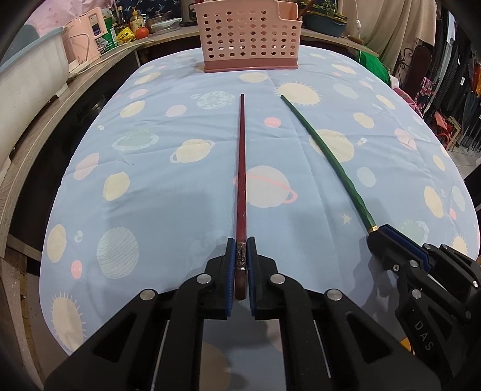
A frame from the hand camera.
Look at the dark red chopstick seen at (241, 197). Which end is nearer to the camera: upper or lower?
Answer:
Lower
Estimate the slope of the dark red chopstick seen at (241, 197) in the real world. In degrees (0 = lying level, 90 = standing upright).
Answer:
2°
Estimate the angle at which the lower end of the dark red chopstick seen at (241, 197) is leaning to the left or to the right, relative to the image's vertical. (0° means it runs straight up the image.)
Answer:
0°
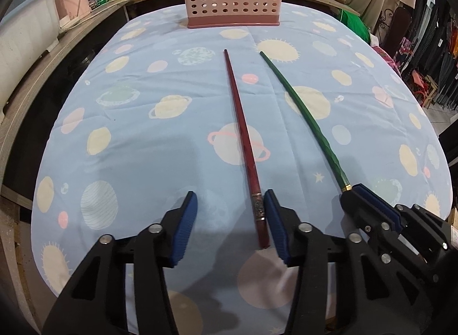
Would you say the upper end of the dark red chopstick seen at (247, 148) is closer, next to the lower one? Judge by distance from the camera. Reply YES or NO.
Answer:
NO
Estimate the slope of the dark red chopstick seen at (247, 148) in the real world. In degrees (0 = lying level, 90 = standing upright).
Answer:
0°
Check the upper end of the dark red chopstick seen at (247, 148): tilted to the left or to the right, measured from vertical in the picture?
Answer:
Left
